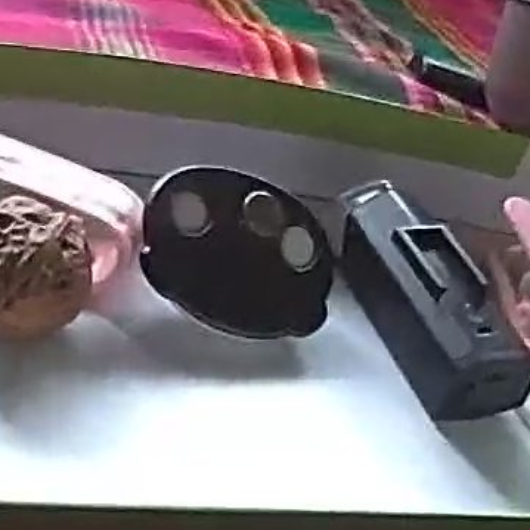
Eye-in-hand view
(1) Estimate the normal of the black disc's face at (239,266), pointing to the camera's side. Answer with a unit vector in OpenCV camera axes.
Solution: x=0.44, y=-0.40, z=-0.80
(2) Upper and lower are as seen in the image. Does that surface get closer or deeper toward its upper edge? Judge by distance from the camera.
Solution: Deeper
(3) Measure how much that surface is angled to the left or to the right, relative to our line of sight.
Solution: 27° right
